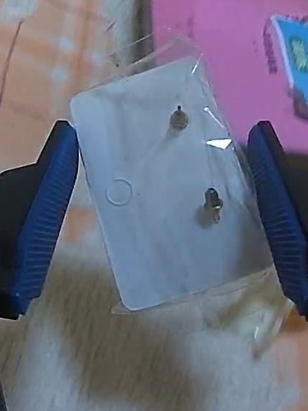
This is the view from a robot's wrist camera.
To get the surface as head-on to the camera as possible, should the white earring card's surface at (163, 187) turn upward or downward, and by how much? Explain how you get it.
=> Normal (right, down, forward): [-0.34, -0.07, -0.94]
Result: Turn it 7 deg down.
